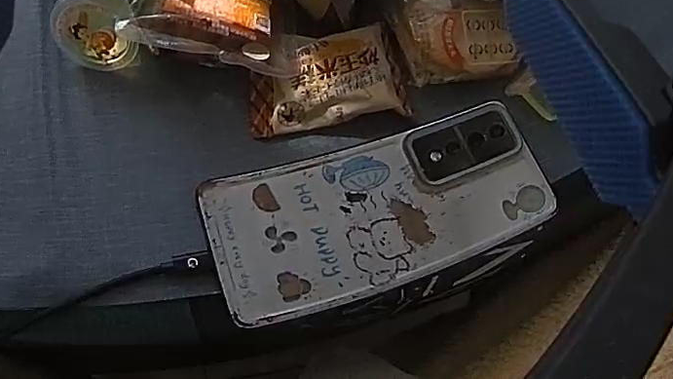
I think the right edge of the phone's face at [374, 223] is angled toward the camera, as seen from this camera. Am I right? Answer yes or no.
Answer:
no
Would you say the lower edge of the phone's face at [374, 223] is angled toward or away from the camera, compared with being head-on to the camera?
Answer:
toward
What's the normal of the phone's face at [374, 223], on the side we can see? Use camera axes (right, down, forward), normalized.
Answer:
[0.17, -0.31, -0.94]
